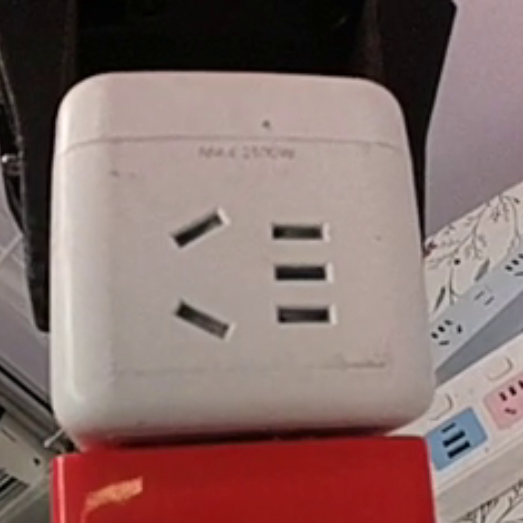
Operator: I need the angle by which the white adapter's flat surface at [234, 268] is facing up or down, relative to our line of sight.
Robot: up by 18°
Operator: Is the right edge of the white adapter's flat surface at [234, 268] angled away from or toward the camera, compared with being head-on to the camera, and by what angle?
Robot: away by 6°
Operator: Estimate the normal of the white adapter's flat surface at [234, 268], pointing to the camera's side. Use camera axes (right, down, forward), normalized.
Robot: [0.13, -0.32, -0.94]
